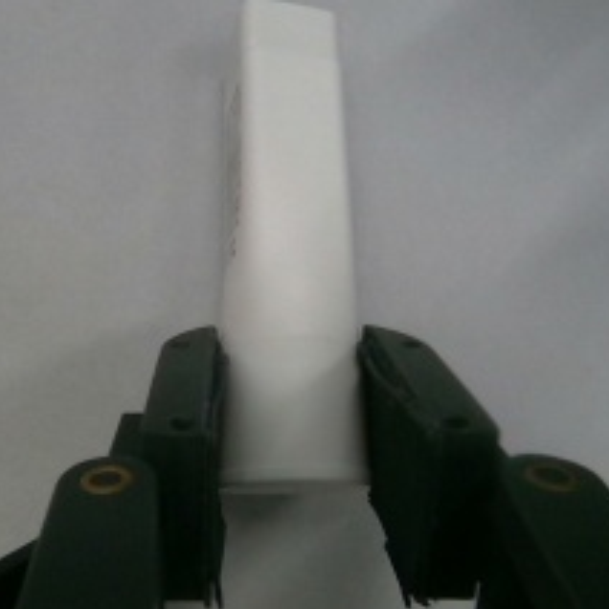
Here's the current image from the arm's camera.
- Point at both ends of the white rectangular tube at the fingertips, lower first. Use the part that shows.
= (297, 490) and (284, 1)
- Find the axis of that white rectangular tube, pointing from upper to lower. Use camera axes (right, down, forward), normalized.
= [0.03, 0.91, -0.41]
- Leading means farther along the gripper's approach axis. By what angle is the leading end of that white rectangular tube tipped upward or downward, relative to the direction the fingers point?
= Up by 52 deg
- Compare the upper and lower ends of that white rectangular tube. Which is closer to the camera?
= Lower
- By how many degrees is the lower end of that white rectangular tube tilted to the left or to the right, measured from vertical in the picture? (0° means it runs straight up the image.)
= Right by 2 deg
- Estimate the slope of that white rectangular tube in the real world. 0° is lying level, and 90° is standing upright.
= 4 deg
